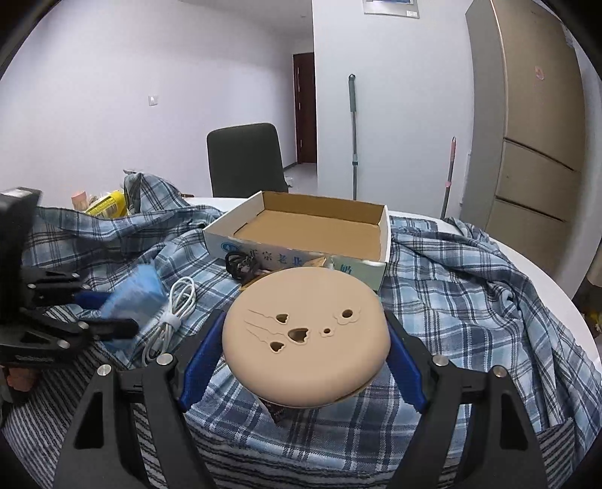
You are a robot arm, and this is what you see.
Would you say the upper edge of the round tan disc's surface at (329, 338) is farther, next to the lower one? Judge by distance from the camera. Yes.
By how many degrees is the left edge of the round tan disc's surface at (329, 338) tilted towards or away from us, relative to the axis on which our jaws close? 7 deg away.
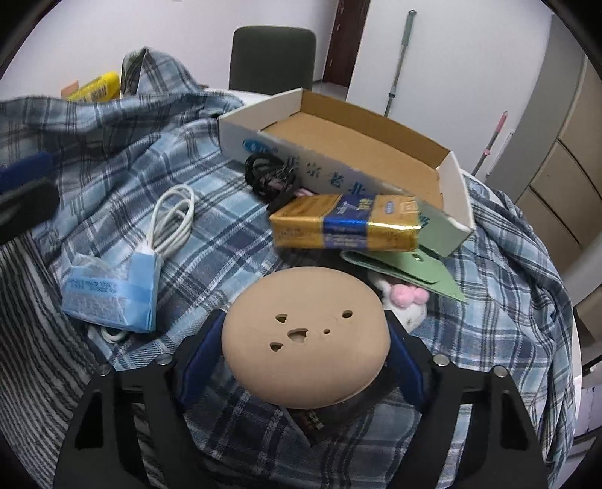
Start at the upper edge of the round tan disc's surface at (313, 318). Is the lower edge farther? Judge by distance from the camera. No.
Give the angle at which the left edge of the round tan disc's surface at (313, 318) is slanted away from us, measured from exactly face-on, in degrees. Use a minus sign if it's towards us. 1
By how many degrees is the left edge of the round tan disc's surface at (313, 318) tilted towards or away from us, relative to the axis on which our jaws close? 4 deg away.
